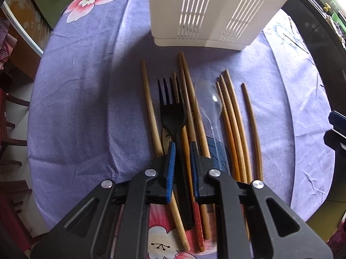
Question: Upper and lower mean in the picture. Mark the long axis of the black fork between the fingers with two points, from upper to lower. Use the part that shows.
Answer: 169,77 and 189,229

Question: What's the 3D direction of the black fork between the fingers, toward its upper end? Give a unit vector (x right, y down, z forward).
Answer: x=-0.12, y=-0.99, z=0.11

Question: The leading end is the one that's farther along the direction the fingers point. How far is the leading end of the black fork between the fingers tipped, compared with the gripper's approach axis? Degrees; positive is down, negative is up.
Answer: -62

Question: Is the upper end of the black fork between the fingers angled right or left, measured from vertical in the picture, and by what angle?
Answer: 7° left.

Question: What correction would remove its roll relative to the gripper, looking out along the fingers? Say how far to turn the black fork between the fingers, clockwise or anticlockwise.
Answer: Turn it 8° clockwise.

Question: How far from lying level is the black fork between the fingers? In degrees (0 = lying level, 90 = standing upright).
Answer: 0°.

